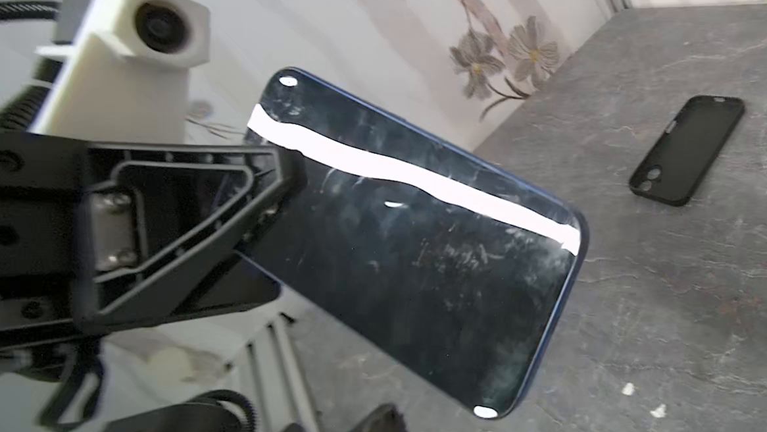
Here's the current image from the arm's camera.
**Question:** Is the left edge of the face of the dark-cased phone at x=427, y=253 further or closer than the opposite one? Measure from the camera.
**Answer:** Further

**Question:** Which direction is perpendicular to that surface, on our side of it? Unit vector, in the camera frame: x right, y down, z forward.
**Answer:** [-0.66, -0.04, -0.75]

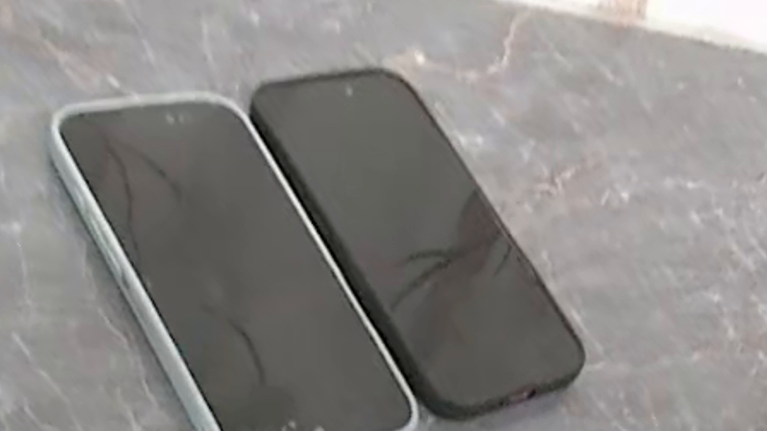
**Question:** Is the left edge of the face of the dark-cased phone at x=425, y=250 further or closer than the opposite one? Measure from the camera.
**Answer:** Closer

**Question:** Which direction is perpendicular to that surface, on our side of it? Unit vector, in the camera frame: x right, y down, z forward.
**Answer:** [0.34, -0.71, -0.62]

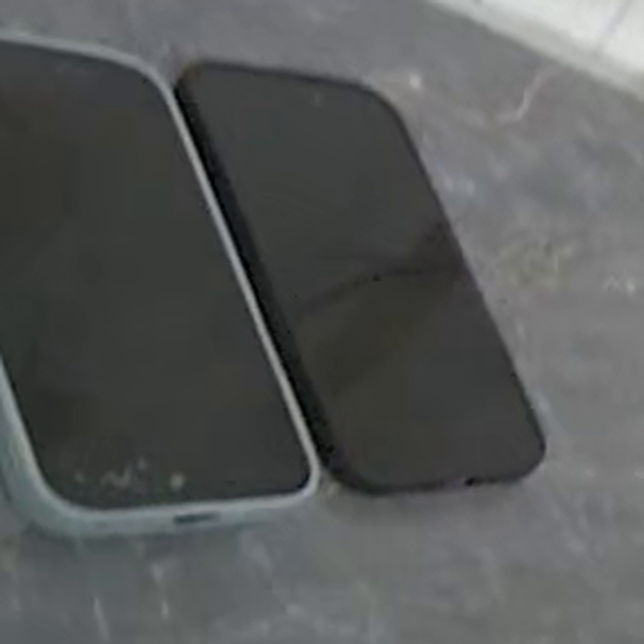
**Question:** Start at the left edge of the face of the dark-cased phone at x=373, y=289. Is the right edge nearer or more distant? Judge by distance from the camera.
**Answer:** More distant

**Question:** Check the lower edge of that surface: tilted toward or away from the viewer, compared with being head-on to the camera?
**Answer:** Toward

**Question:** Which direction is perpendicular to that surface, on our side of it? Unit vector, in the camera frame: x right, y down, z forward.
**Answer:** [0.51, -0.55, -0.66]

